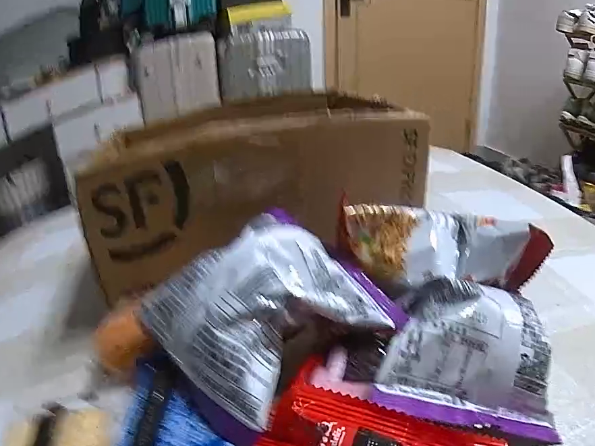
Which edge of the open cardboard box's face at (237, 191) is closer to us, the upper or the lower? upper
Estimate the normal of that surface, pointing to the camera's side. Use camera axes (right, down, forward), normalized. (0.21, 0.31, -0.93)
